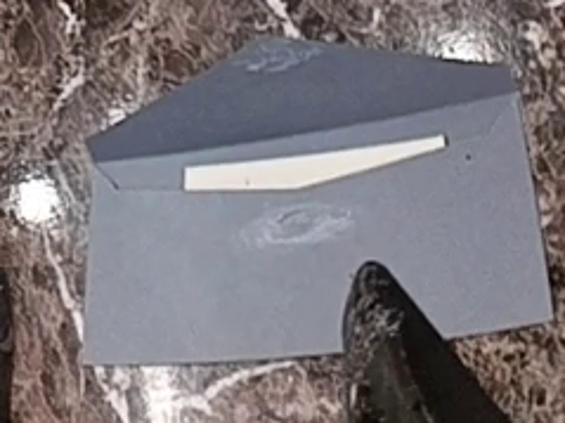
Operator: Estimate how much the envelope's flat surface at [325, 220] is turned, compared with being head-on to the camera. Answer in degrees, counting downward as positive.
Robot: -16
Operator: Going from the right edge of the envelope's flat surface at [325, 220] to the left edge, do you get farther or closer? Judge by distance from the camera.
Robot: farther
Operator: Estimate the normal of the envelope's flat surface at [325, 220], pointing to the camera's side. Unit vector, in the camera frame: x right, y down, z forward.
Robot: [-0.26, -0.28, -0.92]
